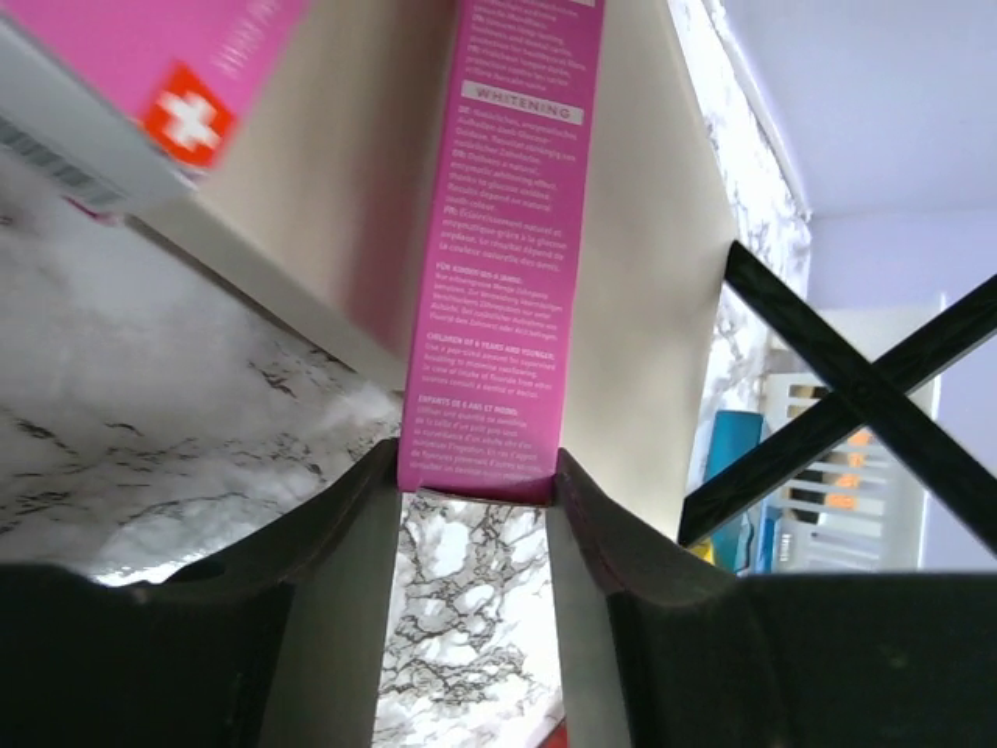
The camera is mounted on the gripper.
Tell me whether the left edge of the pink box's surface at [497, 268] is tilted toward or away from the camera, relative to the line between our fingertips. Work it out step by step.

Normal (right, down, forward): x=0.25, y=-0.10, z=-0.96
Line between the fingertips: x=1.00, y=0.00, z=-0.01
Result: toward the camera

